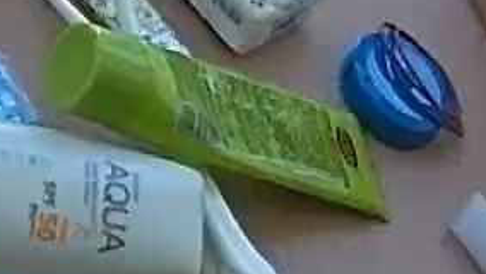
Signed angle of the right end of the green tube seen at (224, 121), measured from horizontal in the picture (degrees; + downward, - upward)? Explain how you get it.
Ends: right (398, 179); left (47, 64)
Result: 18

